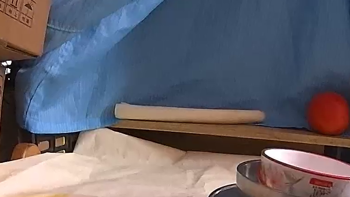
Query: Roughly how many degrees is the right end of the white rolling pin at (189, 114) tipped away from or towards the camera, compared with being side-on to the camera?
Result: 5 degrees away
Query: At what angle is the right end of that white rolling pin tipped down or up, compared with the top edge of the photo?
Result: 3 degrees down
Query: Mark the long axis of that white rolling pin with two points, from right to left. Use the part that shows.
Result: (265, 119) and (114, 112)
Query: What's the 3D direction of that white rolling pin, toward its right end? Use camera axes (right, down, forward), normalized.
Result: [1.00, 0.05, 0.04]
